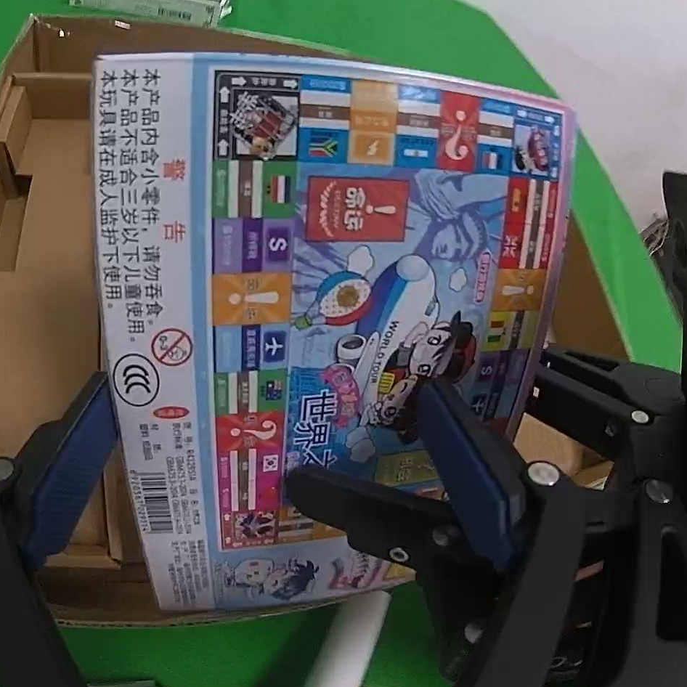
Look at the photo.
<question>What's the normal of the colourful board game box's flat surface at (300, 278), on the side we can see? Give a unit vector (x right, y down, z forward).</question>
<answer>(0.30, 0.39, -0.87)</answer>
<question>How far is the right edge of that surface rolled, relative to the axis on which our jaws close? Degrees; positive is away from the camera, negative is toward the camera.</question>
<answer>7</answer>
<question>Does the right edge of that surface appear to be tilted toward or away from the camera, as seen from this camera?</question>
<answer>away</answer>
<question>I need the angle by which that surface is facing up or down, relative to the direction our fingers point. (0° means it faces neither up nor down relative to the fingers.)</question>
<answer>3° up</answer>
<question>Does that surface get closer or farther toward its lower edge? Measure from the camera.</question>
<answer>farther</answer>
